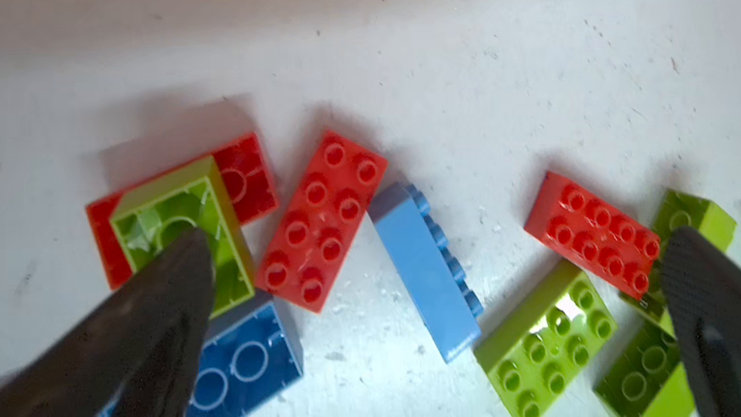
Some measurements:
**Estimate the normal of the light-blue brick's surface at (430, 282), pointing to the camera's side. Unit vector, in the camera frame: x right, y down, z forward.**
[0.10, 0.23, -0.97]

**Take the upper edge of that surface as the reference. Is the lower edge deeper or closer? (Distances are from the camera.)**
deeper

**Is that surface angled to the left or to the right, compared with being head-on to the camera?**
to the right

